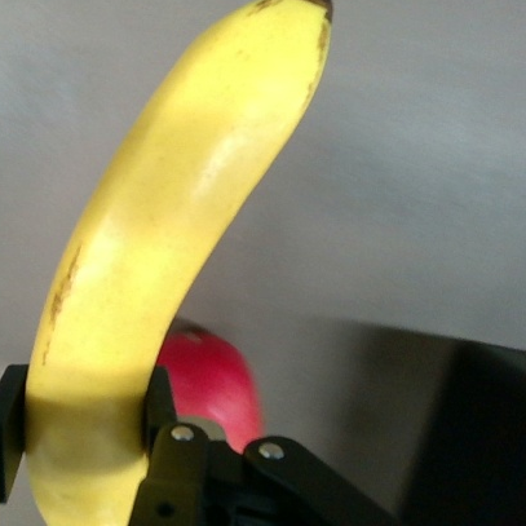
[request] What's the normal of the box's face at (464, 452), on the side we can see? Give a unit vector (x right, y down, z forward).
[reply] [-0.96, -0.21, -0.18]
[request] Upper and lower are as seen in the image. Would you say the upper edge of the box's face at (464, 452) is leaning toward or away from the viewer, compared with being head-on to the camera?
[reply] Away from the viewer.
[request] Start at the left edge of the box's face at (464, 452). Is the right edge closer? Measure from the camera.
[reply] Yes.
